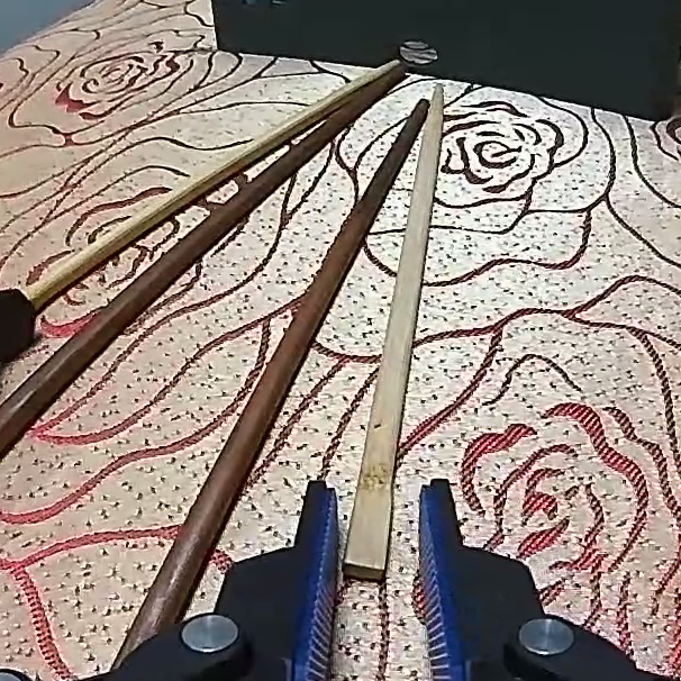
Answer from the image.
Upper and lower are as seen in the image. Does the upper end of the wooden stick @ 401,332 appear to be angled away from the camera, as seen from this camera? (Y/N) Y
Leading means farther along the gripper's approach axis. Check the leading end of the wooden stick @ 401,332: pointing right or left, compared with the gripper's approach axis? right
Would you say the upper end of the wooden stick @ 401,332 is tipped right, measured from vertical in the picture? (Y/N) Y
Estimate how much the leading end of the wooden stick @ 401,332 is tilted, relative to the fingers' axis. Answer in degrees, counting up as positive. 31
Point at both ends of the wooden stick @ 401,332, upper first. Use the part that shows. 440,87 and 359,577
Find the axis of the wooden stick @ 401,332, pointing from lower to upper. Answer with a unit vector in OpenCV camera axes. (0.18, -0.71, 0.68)
